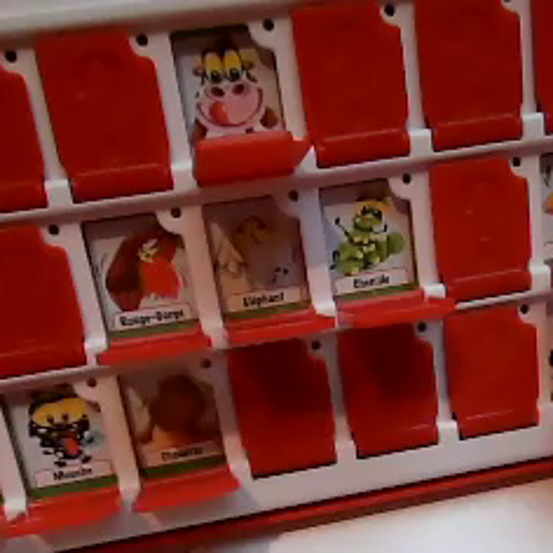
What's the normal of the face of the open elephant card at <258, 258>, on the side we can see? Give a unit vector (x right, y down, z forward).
[0.12, 0.04, -0.99]

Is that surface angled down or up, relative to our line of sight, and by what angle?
1° down

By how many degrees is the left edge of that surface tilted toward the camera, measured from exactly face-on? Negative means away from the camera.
5

